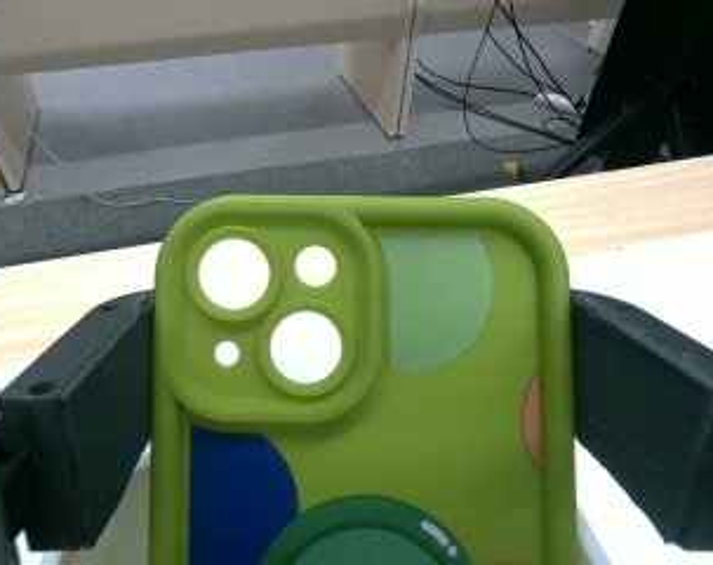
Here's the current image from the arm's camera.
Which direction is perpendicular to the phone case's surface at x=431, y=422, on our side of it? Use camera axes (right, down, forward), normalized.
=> [0.10, -0.05, -0.99]
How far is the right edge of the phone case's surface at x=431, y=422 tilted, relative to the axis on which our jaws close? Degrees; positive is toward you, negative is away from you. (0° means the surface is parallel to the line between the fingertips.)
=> -1
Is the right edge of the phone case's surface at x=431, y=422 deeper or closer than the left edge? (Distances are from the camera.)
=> Deeper.
